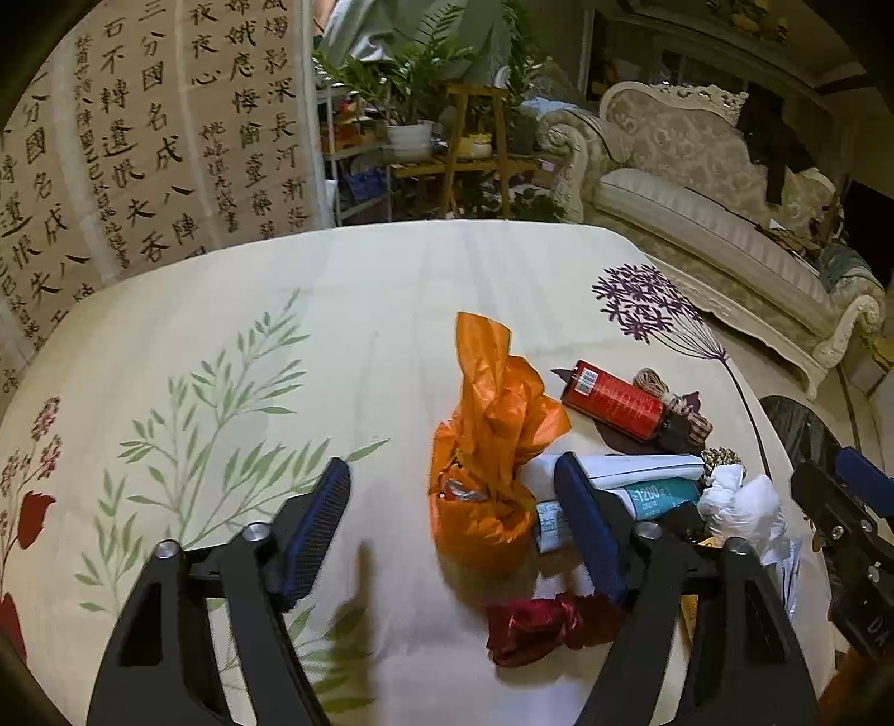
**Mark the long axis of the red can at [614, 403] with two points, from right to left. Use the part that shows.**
[661, 425] and [567, 382]

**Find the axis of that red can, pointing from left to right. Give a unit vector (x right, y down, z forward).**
(0.85, 0.38, -0.37)

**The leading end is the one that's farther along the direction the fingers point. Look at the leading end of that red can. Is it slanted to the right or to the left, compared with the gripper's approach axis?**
Left.

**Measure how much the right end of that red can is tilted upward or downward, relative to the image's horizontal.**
Down by 25°.

